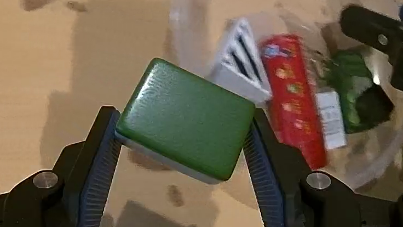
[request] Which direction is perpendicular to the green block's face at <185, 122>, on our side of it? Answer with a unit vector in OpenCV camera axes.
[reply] [0.29, -0.29, -0.91]
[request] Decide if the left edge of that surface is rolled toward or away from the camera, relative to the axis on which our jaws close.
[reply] Toward the camera.
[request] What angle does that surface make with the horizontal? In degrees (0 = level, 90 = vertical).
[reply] 6°.
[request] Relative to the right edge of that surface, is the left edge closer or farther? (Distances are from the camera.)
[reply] Closer.
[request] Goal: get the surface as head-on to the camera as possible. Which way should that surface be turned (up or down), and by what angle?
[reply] Turn it 16° down.
